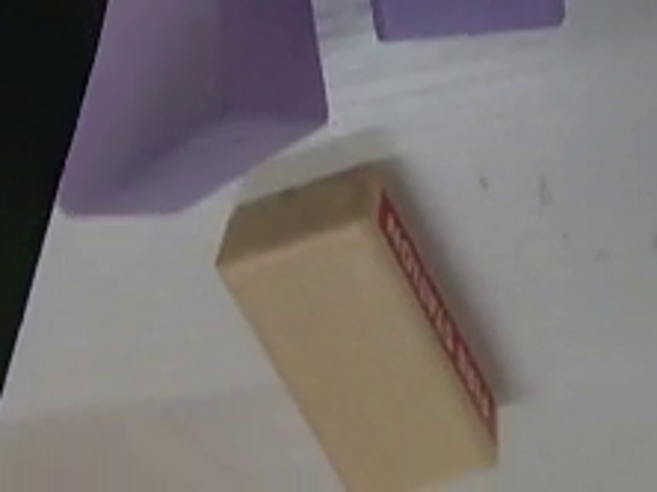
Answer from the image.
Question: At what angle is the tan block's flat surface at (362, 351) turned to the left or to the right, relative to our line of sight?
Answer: 8 deg left.

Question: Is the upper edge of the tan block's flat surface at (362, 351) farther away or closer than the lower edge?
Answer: Closer.

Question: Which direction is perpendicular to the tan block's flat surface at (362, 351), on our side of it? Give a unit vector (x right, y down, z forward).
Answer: (-0.13, 0.64, -0.76)

